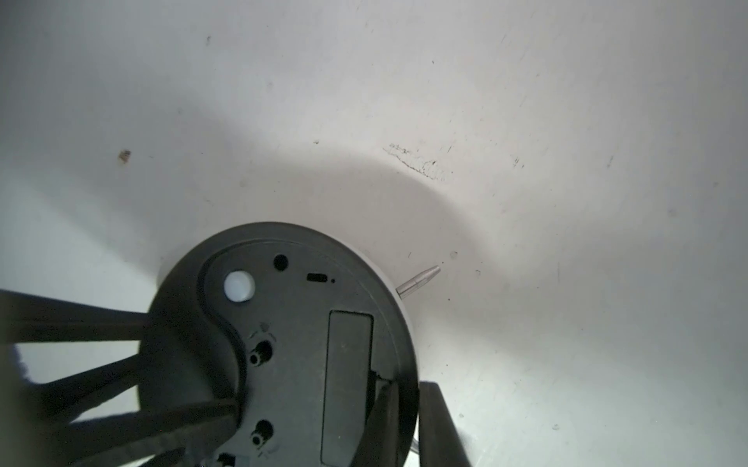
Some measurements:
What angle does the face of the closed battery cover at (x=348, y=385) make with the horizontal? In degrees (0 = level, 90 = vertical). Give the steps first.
Normal (right, down, forward): x=-0.19, y=-0.08, z=-0.98
Up: x=-0.18, y=-0.07, z=-0.98
Result: 0 degrees

